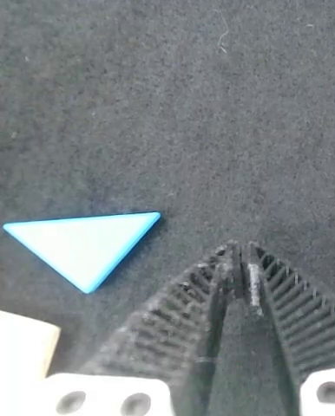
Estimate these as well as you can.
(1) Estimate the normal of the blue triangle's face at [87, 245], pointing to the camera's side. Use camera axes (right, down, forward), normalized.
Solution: (-0.11, -0.09, -0.99)
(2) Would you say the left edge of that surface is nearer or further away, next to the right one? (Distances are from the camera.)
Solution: Further away
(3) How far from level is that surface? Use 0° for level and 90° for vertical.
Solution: 1 deg
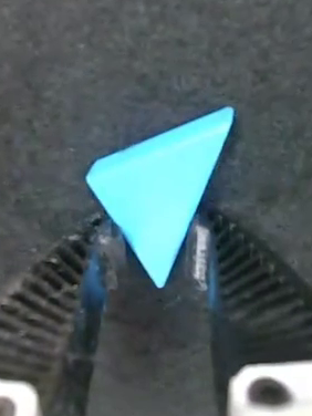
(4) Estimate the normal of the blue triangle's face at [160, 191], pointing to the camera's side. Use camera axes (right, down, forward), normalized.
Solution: (-0.17, 0.53, -0.83)
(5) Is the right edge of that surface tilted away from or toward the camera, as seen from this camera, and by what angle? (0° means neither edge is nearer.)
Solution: Toward the camera by 11 deg
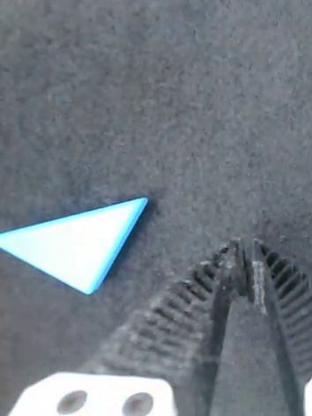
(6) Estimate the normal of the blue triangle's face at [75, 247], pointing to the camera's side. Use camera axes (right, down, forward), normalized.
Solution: (-0.25, 0.11, -0.96)
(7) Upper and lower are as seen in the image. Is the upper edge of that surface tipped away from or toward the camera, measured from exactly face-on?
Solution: Toward the camera
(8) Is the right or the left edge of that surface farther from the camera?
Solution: The left edge
